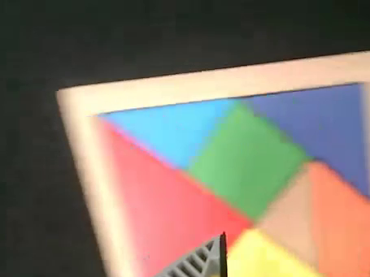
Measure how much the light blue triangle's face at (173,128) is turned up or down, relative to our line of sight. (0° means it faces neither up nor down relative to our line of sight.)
Down by 4°.

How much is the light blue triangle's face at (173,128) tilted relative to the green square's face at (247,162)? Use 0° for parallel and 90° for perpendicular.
1°.

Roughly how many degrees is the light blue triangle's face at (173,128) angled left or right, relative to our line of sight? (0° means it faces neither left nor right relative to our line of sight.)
Left by 6°.

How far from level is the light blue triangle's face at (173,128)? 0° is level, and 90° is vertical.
1°.

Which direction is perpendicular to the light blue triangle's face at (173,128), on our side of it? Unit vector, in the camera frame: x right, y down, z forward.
(-0.08, 0.09, -0.99)

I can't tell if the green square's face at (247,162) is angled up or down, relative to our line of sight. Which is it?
Down.

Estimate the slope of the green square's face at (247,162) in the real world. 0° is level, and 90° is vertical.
1°.

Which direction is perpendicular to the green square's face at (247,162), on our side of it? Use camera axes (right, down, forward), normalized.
(-0.09, 0.11, -0.99)

